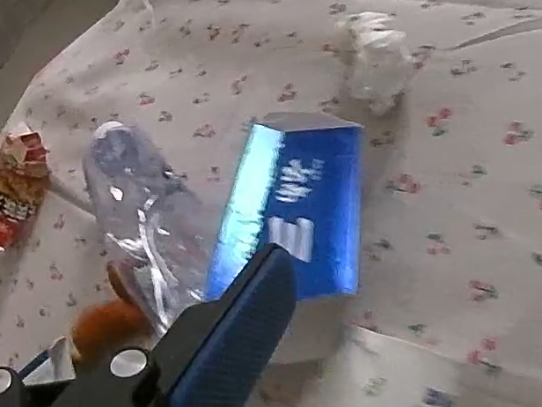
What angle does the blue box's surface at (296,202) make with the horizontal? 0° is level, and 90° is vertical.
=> 28°
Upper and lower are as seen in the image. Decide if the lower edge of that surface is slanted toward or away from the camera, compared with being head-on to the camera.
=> toward
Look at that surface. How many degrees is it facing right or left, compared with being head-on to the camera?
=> 7° left
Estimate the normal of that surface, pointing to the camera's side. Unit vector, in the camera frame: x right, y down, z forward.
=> [-0.11, -0.71, -0.69]
